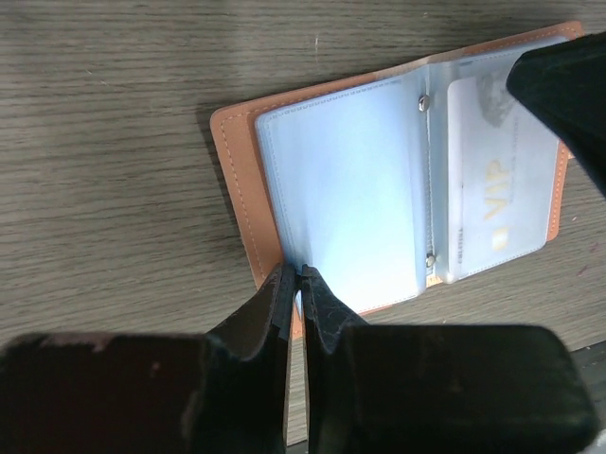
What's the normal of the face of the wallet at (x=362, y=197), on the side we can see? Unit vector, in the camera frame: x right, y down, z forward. (0.23, 0.39, -0.89)
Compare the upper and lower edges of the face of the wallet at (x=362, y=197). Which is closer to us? Upper
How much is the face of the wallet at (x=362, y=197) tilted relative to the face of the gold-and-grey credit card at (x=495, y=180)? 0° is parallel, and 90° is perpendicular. 5 degrees
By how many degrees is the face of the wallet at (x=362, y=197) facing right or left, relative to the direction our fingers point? Right by 14 degrees
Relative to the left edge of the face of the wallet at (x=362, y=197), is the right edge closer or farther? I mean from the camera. Farther
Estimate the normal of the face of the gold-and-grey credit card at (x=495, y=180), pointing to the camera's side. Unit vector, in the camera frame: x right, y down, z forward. (0.31, 0.37, -0.88)
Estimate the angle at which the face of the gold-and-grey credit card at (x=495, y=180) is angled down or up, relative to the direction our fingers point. Up by 27 degrees
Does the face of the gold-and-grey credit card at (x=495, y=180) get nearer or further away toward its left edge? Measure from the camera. Nearer
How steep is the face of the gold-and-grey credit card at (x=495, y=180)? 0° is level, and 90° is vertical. 1 degree
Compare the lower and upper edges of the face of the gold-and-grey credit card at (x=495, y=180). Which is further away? Lower
